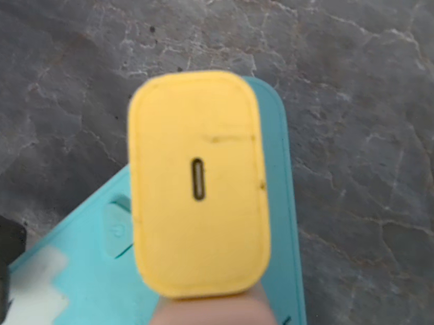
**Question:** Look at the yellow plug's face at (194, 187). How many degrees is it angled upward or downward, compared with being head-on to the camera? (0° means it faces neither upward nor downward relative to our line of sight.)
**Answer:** Up by 3°

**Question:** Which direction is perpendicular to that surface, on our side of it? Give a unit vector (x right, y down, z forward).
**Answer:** [0.04, -0.12, -0.99]

